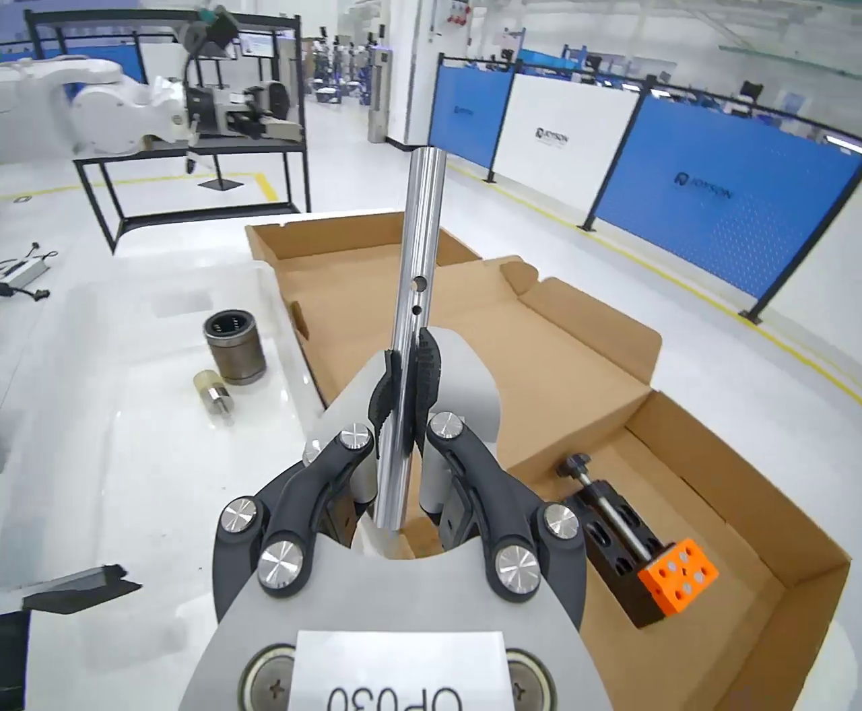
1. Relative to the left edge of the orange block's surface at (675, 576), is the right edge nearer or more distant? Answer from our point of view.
more distant
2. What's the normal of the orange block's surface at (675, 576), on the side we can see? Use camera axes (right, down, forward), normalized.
(0.15, -0.71, -0.69)
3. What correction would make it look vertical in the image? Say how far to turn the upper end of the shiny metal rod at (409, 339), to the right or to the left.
turn it left by 7°
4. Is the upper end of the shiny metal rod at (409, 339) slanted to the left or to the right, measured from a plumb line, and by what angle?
left by 1°
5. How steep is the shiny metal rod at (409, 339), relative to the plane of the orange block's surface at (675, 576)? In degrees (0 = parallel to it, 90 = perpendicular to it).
51°
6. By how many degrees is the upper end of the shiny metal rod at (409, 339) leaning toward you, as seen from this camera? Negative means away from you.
4
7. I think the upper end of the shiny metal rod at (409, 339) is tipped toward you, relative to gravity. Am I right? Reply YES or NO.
NO
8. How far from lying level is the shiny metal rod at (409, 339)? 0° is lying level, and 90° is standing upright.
51°
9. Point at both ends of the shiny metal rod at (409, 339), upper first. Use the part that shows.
(431, 147) and (386, 530)
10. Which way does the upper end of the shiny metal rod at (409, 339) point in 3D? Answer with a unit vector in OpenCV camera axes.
(0.12, -0.99, -0.09)
